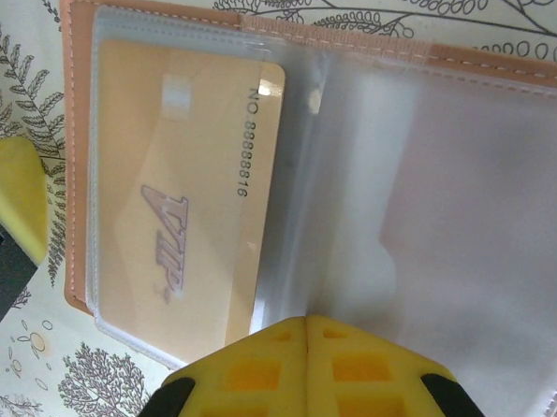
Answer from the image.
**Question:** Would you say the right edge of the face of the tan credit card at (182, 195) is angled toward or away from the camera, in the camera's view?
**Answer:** toward the camera

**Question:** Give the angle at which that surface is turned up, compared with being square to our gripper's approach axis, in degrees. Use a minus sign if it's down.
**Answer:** 12

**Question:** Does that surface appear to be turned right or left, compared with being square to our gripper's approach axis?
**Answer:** left

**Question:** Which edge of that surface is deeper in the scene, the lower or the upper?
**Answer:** the lower edge

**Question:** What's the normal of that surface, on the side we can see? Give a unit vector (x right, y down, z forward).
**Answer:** (-0.43, 0.24, -0.87)

